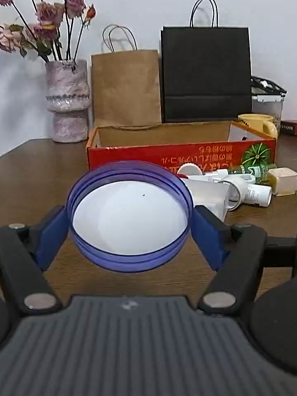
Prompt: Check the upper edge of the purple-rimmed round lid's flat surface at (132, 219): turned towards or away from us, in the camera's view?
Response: away

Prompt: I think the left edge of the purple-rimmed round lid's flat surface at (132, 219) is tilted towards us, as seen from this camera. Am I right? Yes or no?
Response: no

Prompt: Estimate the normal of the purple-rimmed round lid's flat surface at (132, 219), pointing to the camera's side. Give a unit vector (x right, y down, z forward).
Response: x=-0.08, y=-0.58, z=-0.81

